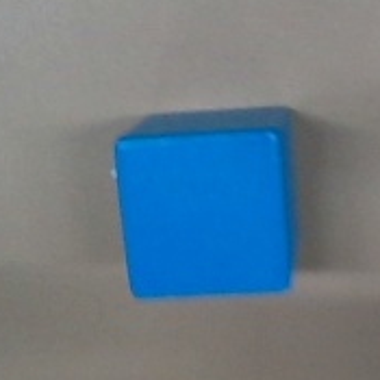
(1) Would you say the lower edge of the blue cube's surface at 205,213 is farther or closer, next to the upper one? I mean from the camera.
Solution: farther
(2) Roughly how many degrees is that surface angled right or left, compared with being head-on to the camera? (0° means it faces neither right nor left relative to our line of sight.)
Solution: left by 5°
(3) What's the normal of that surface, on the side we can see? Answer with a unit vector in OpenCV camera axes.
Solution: [-0.10, 0.25, -0.96]
